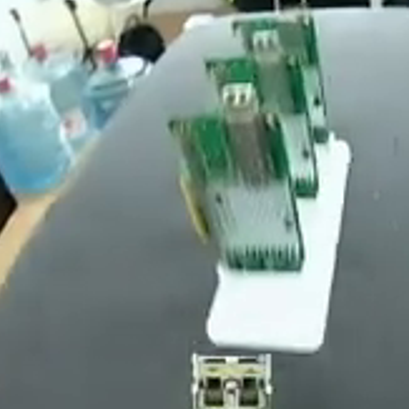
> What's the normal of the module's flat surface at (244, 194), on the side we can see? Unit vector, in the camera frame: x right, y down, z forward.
[-0.24, 0.59, -0.77]
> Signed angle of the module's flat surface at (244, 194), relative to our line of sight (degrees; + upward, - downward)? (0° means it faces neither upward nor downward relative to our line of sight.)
-36
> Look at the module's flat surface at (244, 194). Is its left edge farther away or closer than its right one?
Farther away.
